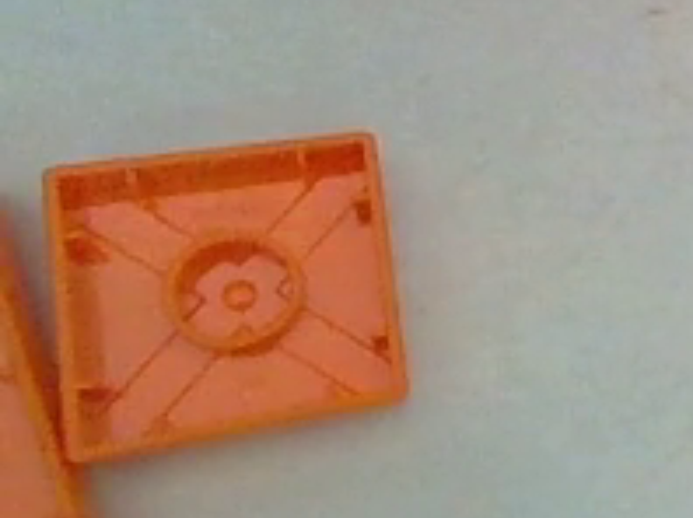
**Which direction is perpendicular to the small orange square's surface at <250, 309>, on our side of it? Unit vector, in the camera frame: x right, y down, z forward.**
x=-0.02, y=-0.16, z=-0.99

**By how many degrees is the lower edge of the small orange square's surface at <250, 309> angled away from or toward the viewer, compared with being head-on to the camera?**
toward the viewer by 8 degrees

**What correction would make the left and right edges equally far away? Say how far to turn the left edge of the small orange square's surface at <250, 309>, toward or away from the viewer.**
turn it toward the viewer by 4 degrees

